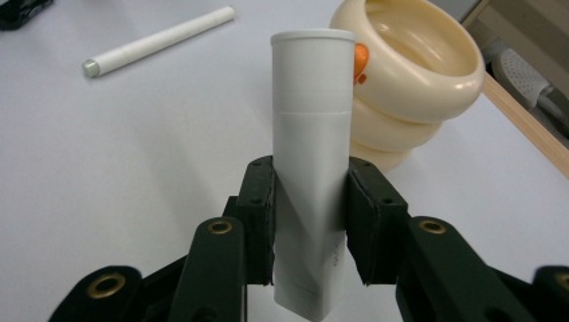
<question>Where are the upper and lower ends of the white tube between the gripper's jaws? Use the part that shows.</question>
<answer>column 311, row 30 and column 308, row 319</answer>
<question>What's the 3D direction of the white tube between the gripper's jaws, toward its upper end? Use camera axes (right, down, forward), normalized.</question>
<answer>x=-0.01, y=-0.97, z=-0.23</answer>
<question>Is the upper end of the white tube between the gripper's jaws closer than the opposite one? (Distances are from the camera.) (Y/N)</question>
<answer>Y</answer>
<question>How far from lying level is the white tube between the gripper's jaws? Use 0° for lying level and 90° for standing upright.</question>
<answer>42°</answer>
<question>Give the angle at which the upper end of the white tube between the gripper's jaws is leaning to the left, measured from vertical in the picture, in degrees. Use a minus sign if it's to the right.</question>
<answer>-1</answer>
